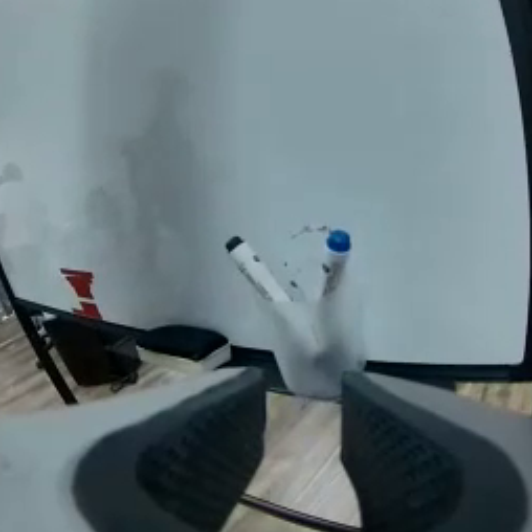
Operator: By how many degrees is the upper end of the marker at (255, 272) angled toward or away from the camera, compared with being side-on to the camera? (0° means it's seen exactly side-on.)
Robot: toward by 3°
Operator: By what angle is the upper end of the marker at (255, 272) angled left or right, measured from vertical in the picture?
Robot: left by 38°
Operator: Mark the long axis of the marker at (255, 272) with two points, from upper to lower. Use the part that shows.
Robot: (230, 238) and (282, 305)
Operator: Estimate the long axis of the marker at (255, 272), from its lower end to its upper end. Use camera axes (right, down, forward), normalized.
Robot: x=-0.62, y=-0.78, z=-0.06
